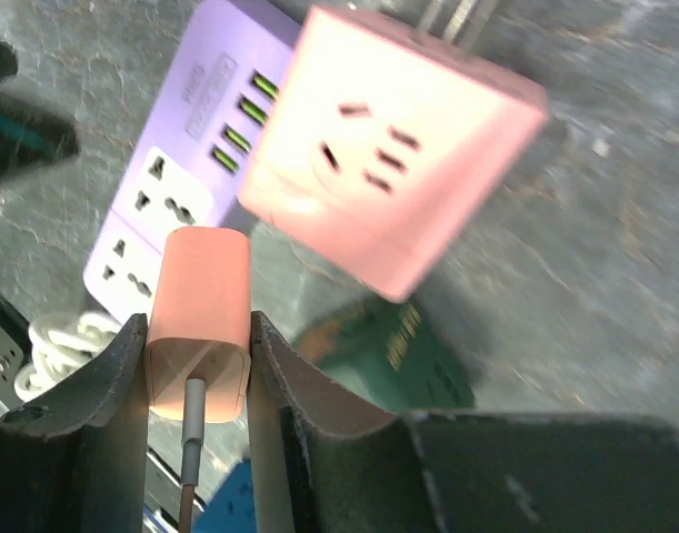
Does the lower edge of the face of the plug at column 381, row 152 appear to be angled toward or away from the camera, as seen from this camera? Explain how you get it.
Normal (right, down, forward): (-0.31, 0.38, -0.87)
Result: away from the camera
